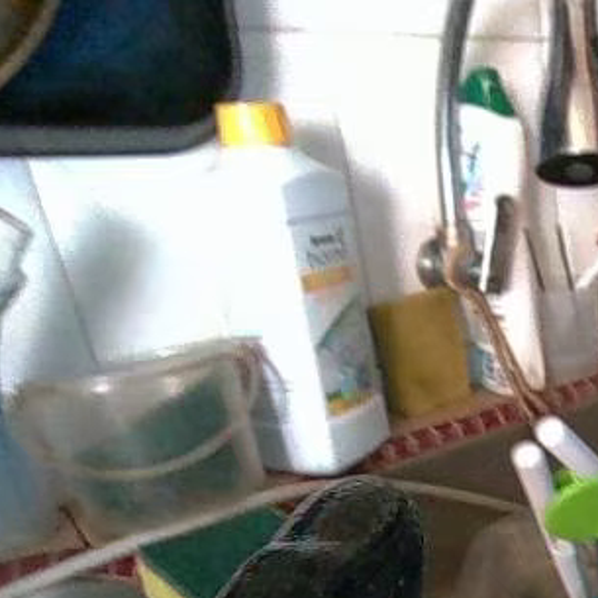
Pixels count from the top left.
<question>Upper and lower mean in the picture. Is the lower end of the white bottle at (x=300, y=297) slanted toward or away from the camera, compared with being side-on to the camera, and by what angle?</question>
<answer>away from the camera by 7°</answer>
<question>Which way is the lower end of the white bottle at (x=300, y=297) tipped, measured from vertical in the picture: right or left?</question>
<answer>right</answer>
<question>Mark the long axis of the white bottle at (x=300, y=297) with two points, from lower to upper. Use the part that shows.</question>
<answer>(x=338, y=473) and (x=258, y=101)</answer>
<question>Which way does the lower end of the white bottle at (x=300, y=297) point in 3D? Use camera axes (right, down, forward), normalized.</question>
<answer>[0.17, 0.98, 0.12]</answer>
